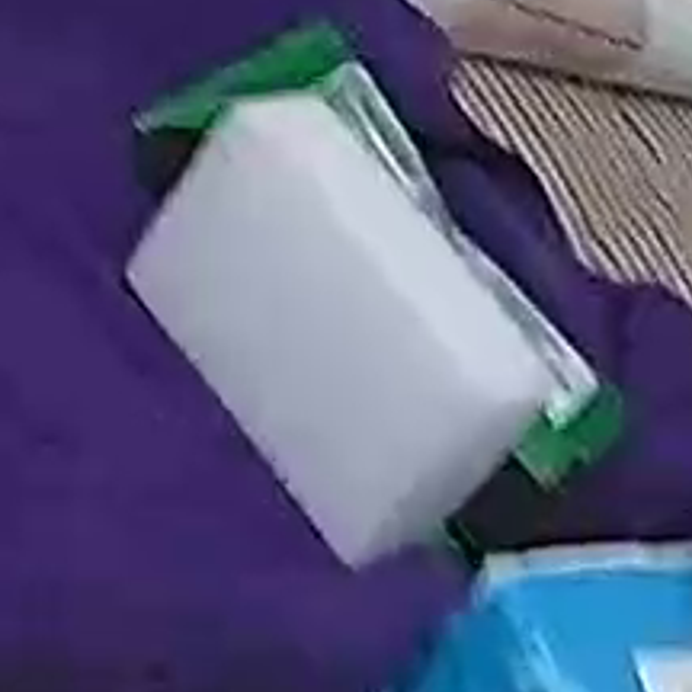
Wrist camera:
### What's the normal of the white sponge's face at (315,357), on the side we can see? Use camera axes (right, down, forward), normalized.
x=-0.50, y=0.07, z=-0.86

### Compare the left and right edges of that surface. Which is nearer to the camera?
right

